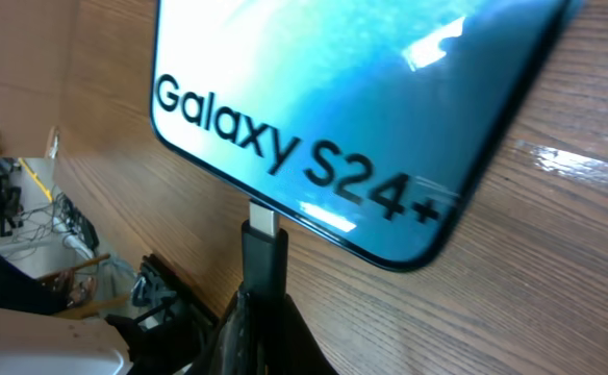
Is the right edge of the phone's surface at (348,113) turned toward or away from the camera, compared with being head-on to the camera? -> Toward the camera
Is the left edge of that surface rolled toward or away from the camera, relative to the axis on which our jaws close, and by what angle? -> 30 deg away from the camera
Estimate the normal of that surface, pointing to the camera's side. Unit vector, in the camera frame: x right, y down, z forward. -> [-0.42, 0.22, -0.88]
